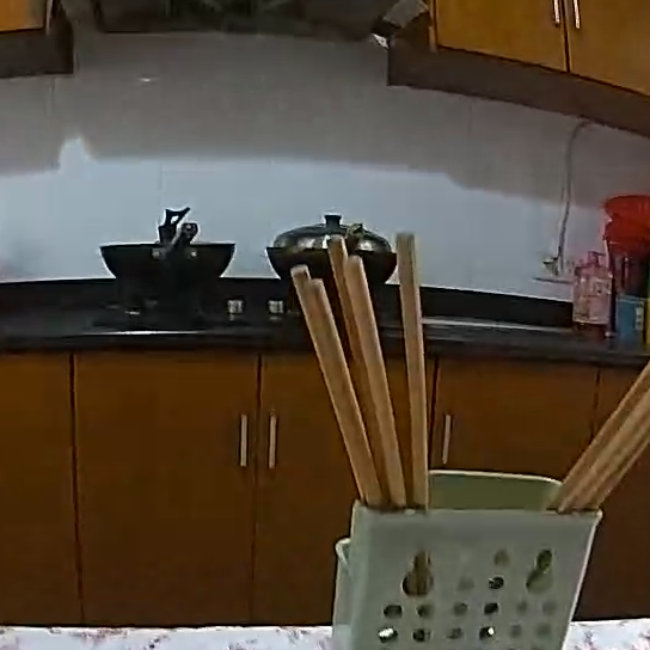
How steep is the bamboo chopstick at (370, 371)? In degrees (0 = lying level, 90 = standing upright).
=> 61°
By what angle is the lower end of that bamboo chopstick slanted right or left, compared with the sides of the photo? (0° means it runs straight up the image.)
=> 11° right
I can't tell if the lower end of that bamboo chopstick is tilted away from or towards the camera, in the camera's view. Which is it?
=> away
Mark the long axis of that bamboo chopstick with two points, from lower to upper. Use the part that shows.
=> (395, 509) and (341, 235)
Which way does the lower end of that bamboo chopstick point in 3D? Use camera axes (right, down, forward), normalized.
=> [0.20, 0.86, 0.46]
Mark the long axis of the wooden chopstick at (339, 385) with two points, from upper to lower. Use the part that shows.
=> (301, 264) and (374, 507)
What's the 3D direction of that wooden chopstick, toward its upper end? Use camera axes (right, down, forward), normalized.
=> [-0.26, -0.87, -0.42]
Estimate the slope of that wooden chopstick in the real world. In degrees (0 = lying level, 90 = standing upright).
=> 61°
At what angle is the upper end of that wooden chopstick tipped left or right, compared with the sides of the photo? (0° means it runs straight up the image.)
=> 17° left
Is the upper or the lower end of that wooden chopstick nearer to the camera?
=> upper
